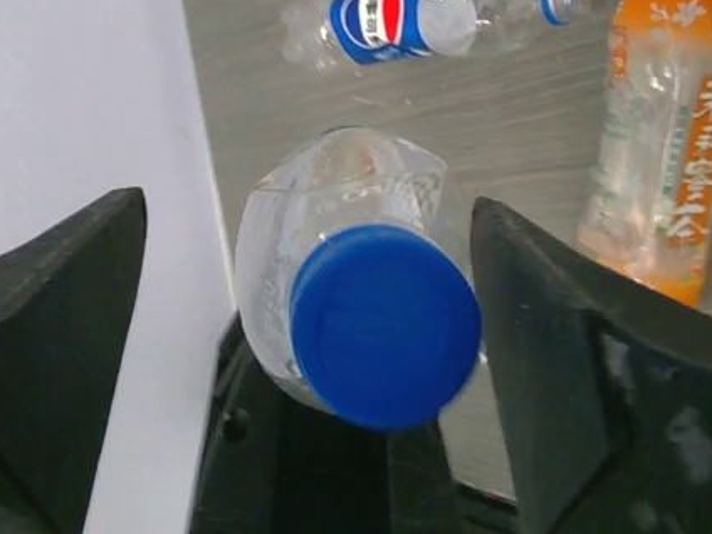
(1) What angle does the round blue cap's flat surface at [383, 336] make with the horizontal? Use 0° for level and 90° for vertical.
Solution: 49 degrees.
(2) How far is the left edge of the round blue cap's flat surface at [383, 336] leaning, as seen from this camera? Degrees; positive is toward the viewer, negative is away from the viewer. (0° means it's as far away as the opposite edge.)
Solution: 3
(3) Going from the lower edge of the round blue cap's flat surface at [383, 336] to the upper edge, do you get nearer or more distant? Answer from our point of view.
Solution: Nearer.
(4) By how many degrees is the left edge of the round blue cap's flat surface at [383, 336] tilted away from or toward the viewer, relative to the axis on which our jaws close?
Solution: Away from the viewer by 3 degrees.
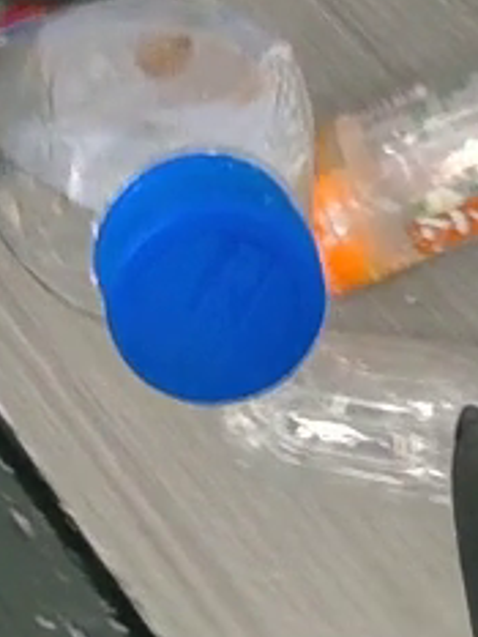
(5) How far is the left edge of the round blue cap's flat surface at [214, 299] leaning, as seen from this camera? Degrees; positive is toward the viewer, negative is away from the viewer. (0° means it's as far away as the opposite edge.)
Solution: 0
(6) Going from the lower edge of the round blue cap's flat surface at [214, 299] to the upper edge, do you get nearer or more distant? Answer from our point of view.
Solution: Nearer.
